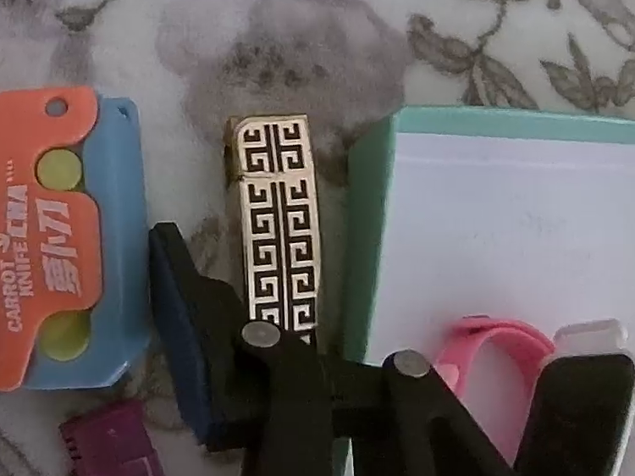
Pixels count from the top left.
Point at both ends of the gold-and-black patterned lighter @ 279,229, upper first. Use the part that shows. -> 267,113 and 283,346
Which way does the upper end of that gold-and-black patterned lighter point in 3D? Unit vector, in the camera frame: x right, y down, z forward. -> [-0.10, -0.99, 0.08]
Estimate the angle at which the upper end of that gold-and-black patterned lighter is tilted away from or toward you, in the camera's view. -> away from me by 6 degrees
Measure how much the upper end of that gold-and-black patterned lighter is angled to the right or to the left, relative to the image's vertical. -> to the left by 4 degrees
